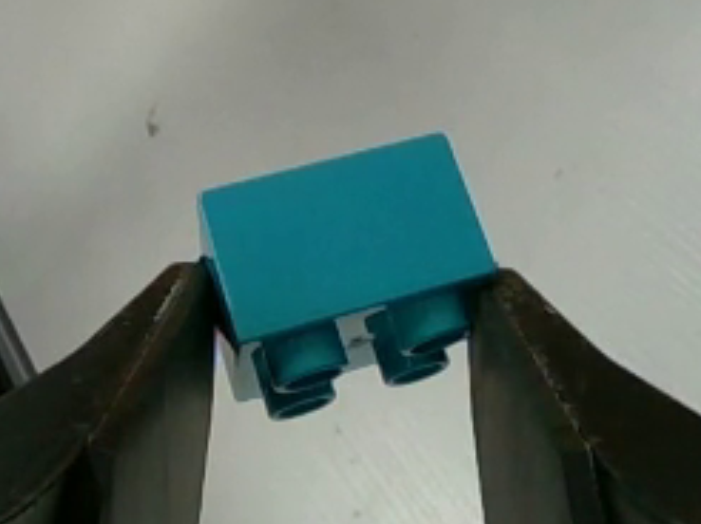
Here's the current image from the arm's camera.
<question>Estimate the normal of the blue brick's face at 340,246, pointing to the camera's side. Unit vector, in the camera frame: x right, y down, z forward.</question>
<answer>[0.04, -0.37, -0.93]</answer>
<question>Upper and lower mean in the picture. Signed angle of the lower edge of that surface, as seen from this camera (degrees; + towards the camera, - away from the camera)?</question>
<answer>23</answer>
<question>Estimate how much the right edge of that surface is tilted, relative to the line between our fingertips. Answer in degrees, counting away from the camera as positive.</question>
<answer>3</answer>
